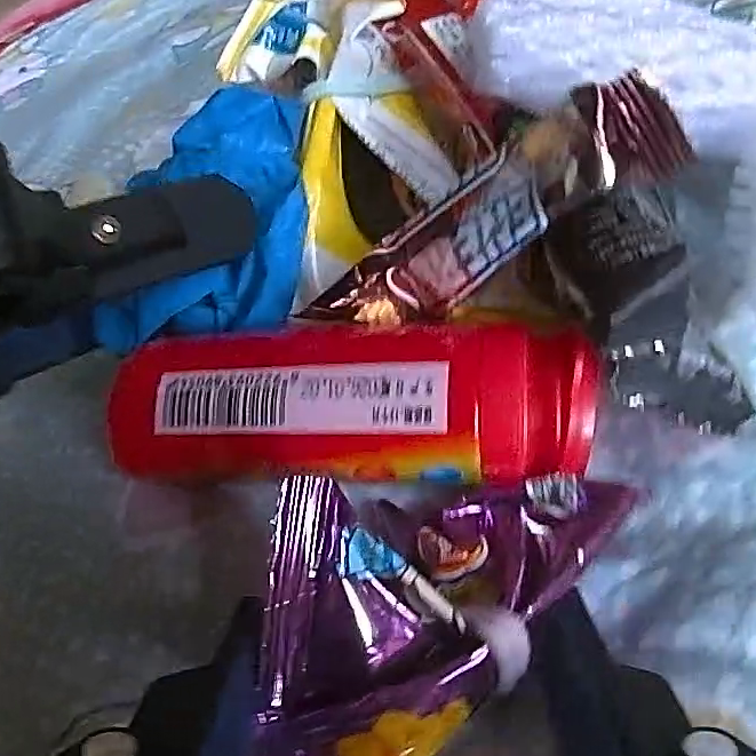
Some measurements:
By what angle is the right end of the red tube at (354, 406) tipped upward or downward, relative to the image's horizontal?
Up by 1°.

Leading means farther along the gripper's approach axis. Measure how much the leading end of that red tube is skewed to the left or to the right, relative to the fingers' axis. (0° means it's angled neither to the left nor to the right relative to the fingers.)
Left by 74°.

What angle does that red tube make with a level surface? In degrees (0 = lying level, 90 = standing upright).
1°.

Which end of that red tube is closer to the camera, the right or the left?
Right.

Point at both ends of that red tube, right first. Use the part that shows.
(601, 403) and (108, 413)

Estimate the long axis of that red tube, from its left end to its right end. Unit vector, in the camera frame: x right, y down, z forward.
(0.95, -0.03, -0.30)

